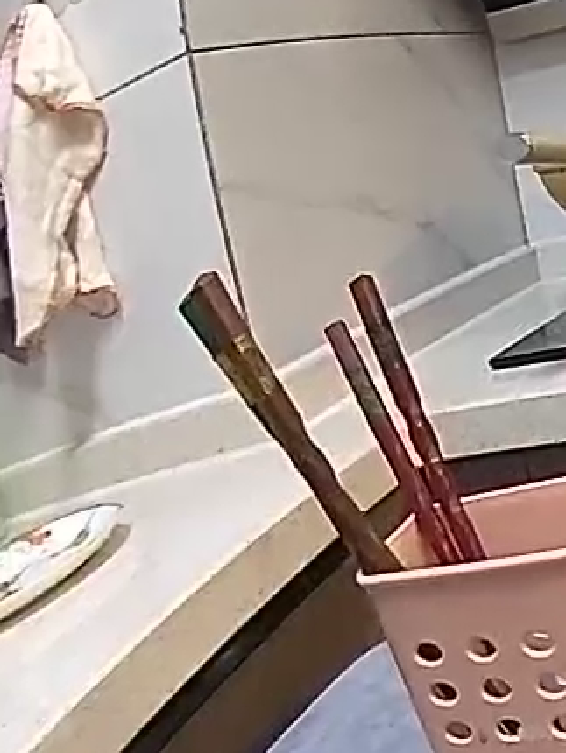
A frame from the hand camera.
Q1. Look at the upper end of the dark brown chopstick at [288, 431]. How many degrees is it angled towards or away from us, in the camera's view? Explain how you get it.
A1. Ends: upper [192, 282]; lower [388, 579]
Axis, lower to upper (right, down, forward): [-0.56, -0.82, -0.08]
Result: Towards by 7 deg.

